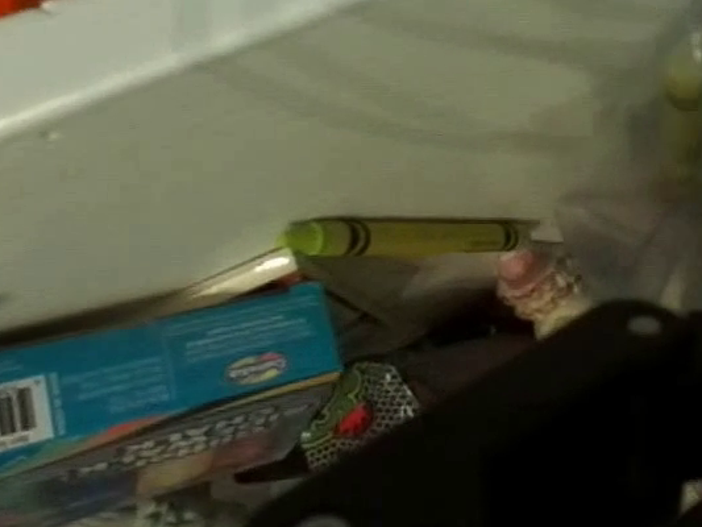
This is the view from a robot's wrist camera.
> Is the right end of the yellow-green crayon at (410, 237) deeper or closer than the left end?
deeper
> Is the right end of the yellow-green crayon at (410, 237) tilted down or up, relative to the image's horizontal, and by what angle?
0°
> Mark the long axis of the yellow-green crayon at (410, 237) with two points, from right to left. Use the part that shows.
(531, 236) and (282, 238)
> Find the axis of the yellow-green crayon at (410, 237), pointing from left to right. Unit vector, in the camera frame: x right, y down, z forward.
x=0.75, y=-0.02, z=0.66
